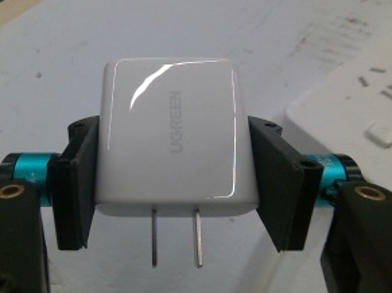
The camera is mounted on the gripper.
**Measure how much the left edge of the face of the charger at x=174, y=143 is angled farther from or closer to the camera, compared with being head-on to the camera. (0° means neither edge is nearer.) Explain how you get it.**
Normal (right, down, forward): [0.12, -0.37, -0.92]
Result: 4° closer to the camera

